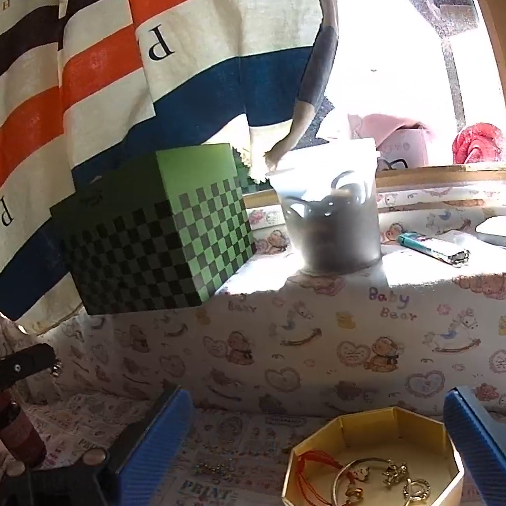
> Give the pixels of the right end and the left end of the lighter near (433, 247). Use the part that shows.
(467, 260) and (398, 235)
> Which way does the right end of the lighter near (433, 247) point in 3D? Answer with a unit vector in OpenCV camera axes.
(0.21, 0.23, -0.95)
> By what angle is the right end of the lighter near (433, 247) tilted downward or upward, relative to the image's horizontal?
Downward by 20°.
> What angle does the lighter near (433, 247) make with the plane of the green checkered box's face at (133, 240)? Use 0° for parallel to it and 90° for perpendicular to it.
56°.
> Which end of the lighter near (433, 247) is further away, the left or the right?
The left end.
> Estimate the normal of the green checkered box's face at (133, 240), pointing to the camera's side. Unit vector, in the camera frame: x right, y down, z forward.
(-0.36, 0.35, -0.87)
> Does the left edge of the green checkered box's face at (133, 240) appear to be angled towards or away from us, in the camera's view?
Away from us.
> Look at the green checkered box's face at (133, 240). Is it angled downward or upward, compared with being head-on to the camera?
Downward.
